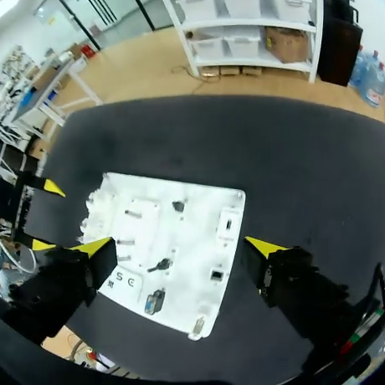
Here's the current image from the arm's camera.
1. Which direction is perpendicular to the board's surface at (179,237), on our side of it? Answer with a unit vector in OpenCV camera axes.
x=-0.25, y=-0.29, z=-0.92
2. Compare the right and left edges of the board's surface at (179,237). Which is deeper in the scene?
the left edge
